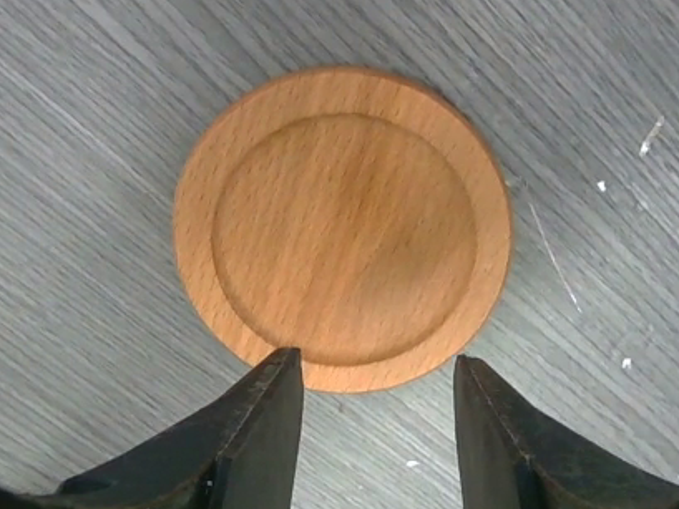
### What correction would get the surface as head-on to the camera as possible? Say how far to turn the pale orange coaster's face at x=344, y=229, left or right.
Turn it right by 2°.

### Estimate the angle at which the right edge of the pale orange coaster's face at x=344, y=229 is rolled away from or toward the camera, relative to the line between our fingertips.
Away from the camera by 1°.

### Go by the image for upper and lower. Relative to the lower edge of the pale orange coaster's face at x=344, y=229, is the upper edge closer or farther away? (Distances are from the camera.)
Closer.

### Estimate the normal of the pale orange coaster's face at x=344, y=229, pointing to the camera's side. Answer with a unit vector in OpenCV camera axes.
[-0.05, 0.32, -0.95]

